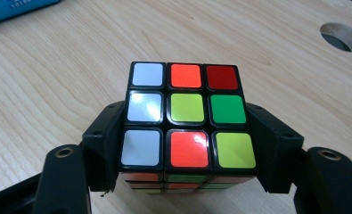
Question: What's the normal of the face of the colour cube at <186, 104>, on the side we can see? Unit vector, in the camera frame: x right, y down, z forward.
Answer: (0.11, -0.49, -0.87)

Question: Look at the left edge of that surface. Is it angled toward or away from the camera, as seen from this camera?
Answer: Toward the camera.

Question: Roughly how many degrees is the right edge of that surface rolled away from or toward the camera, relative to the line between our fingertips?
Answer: Away from the camera by 3 degrees.

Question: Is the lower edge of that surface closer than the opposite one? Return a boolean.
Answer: True

